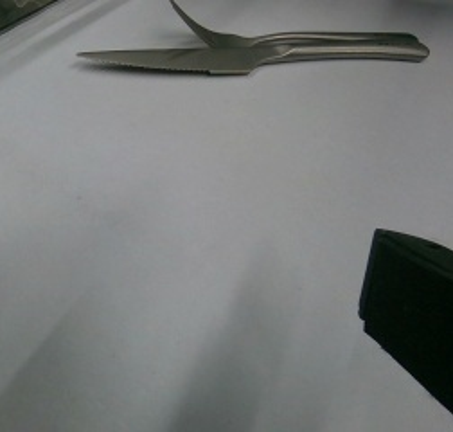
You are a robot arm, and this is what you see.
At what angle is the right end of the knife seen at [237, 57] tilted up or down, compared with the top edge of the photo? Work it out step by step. Ends: right [429, 47]; left [79, 65]
Result: 3° up
